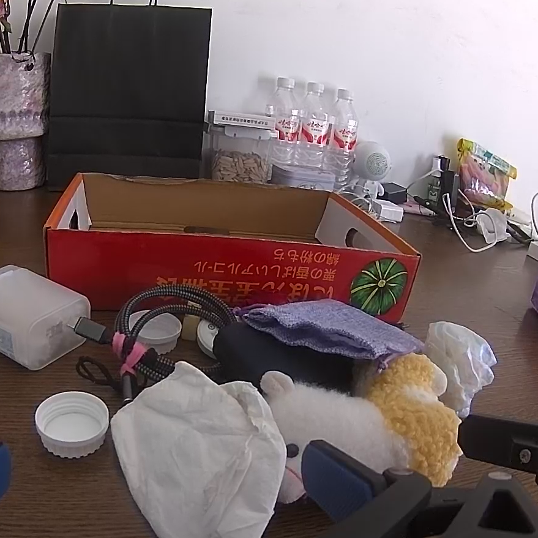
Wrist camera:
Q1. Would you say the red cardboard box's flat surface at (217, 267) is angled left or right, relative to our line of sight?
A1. right

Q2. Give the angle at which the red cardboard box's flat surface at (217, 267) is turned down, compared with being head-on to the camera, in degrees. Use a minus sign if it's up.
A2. 25

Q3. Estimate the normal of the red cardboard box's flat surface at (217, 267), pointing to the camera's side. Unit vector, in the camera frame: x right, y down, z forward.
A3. (0.25, 0.43, -0.87)

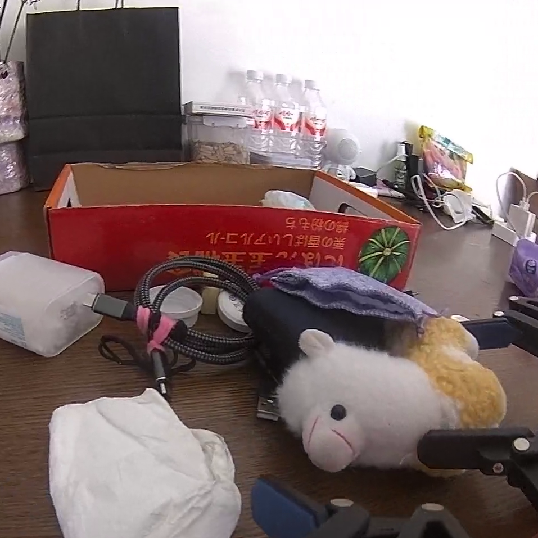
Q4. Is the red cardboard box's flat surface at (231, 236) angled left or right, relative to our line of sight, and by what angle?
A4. 17 degrees right

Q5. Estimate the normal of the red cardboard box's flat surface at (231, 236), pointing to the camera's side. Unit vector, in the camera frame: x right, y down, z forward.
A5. (0.34, 0.43, -0.84)

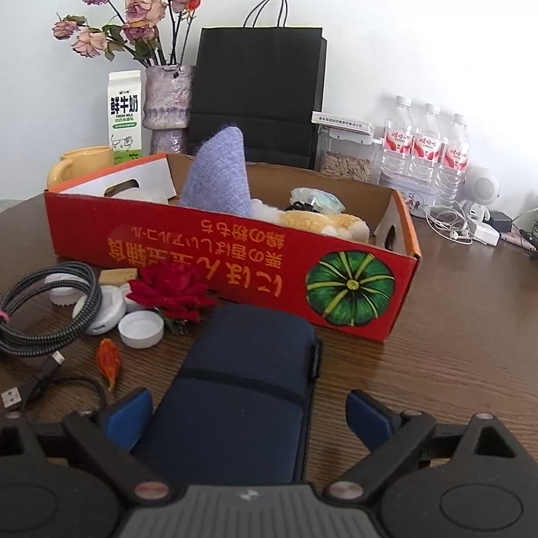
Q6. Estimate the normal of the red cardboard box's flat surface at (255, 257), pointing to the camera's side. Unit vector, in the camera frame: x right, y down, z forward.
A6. (-0.29, 0.45, -0.84)

